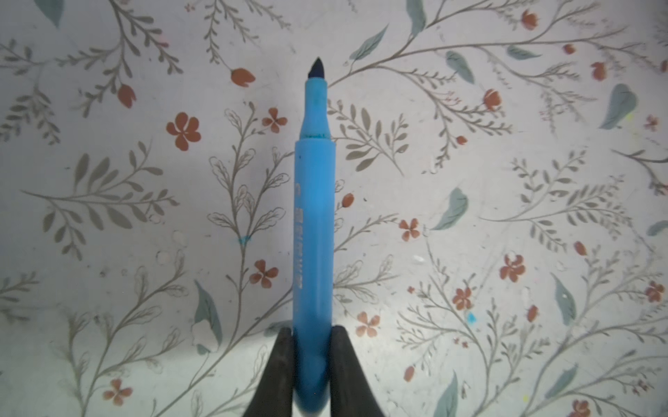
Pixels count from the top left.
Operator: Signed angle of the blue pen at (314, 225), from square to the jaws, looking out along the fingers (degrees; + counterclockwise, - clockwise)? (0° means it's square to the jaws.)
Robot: -1
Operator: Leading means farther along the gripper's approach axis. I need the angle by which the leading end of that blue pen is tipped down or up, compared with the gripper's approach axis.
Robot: 66° up
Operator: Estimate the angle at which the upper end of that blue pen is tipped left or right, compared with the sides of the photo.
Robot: 1° right
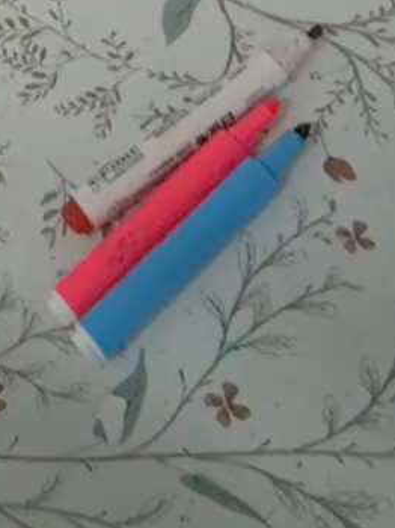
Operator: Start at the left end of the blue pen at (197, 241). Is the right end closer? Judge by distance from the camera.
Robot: No
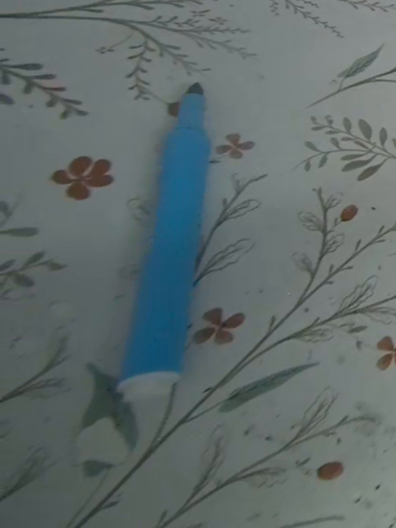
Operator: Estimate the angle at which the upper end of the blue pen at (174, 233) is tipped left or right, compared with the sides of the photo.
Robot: 9° right
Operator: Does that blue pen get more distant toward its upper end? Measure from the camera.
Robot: Yes
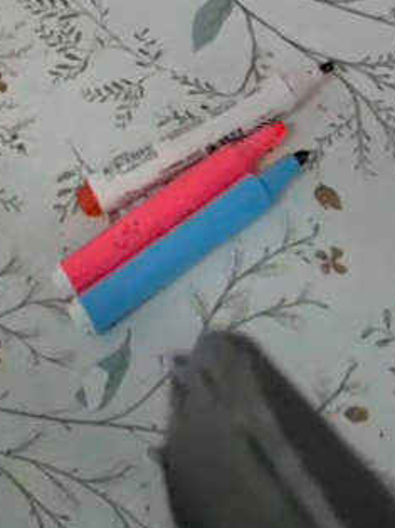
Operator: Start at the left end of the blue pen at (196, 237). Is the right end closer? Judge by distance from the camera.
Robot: No
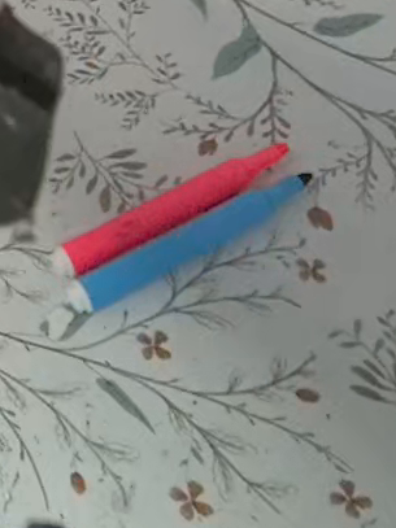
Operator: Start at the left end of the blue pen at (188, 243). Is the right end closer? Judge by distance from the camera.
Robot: No
